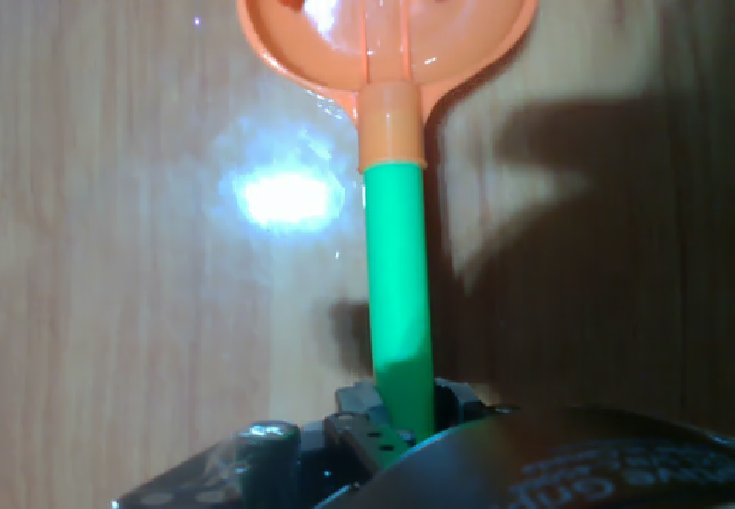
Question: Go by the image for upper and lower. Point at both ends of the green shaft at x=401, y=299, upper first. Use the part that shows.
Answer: x=389, y=162 and x=413, y=440

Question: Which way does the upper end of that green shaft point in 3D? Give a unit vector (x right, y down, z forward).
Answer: [-0.08, -0.99, 0.14]

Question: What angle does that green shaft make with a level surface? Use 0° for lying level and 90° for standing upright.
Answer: 15°

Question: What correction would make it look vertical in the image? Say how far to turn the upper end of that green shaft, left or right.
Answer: turn it right by 5°

